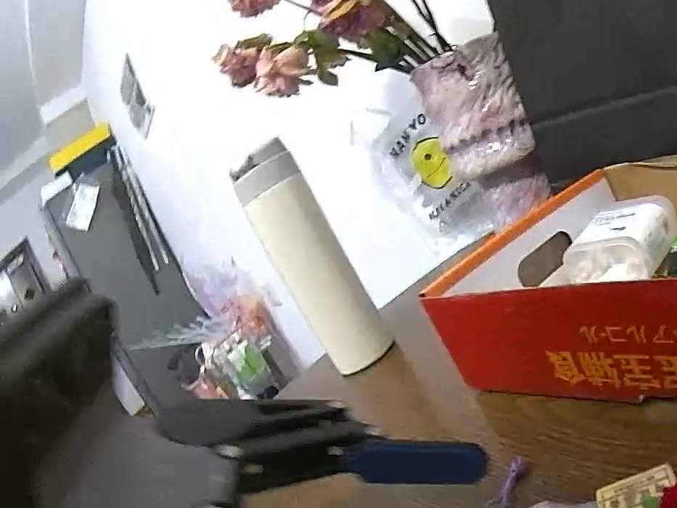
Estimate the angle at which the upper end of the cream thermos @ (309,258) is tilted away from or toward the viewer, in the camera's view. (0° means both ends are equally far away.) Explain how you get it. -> Ends: upper (252,152); lower (372,363)
Axis, lower to upper (right, down, forward): x=-0.51, y=-0.85, z=-0.10
Result: 5° toward
